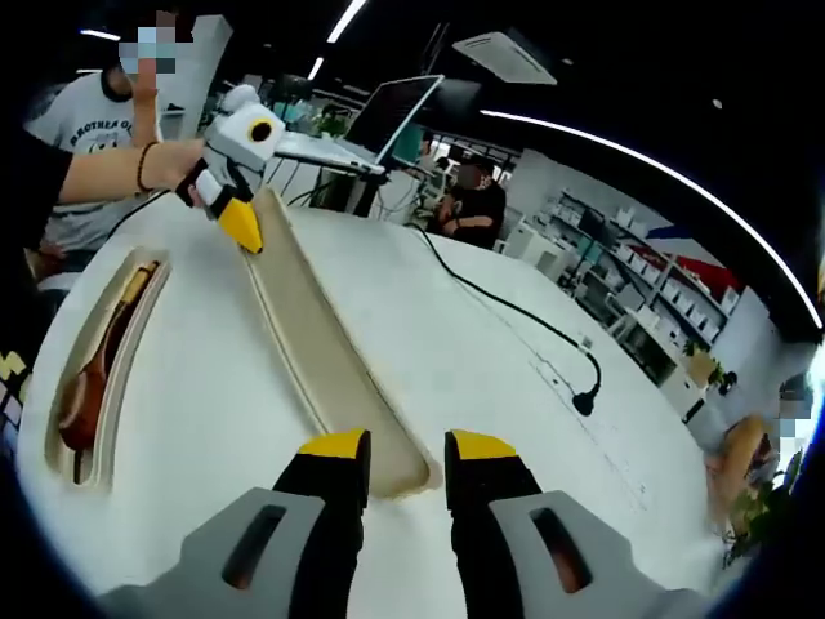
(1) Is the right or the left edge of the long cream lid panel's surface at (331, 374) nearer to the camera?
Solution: Right.
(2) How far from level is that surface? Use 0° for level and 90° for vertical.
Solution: 61 degrees.
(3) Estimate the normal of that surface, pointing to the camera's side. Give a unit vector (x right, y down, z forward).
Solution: [-0.28, -0.18, -0.94]
